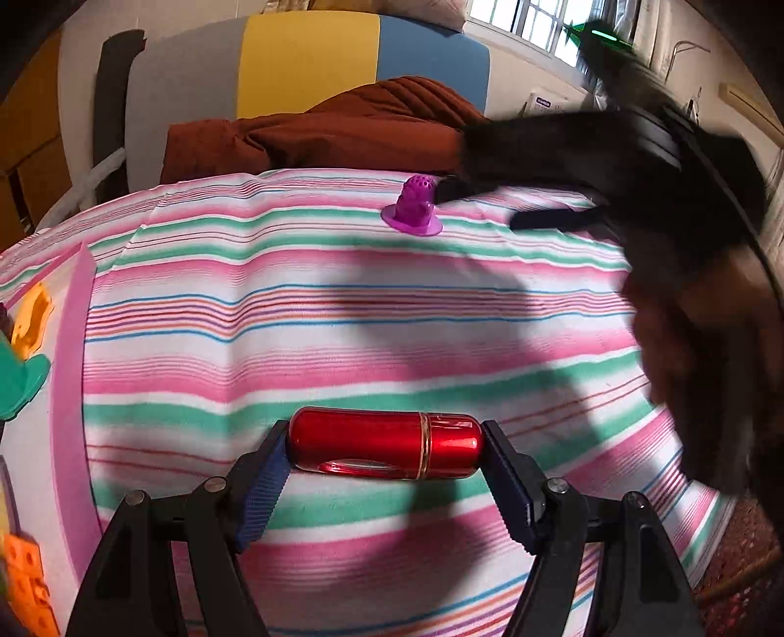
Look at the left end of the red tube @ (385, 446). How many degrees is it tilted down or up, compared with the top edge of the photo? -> 2° up.
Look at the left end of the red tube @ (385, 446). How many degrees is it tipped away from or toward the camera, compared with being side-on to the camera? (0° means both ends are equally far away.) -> 1° away.
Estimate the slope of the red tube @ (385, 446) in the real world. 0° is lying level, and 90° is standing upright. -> 10°.
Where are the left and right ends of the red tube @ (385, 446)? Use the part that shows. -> (288, 439) and (482, 445)
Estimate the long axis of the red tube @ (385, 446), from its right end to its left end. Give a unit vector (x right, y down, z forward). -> (-1.00, -0.02, 0.01)
